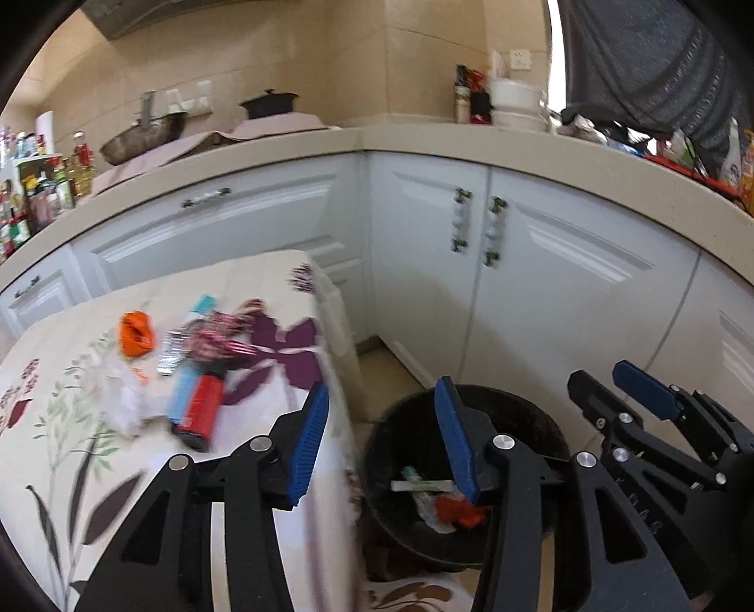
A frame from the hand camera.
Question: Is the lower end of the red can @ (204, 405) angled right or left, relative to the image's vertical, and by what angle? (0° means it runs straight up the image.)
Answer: 17° left

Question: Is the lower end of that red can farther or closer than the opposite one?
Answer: closer

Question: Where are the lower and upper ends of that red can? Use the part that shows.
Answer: (192, 448) and (219, 362)

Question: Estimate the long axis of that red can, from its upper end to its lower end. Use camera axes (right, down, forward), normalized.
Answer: (0.15, 0.52, -0.84)

